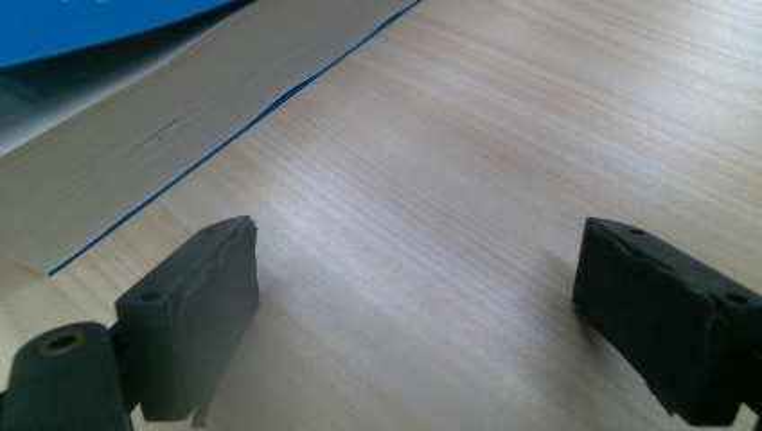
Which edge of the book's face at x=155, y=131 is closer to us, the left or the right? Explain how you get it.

Normal (right, down, forward): (0.74, 0.59, -0.33)
Result: Left.

